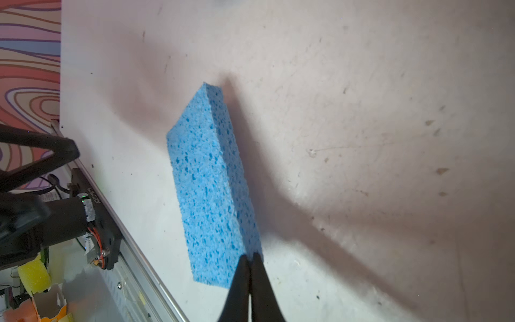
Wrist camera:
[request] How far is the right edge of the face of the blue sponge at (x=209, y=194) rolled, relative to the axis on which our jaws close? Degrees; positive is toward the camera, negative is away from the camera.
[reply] 44
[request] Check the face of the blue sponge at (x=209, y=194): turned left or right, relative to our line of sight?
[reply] left
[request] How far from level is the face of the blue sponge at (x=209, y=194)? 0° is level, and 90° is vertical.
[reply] 10 degrees
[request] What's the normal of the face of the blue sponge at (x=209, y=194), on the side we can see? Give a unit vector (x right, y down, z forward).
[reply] (-0.65, 0.03, -0.76)
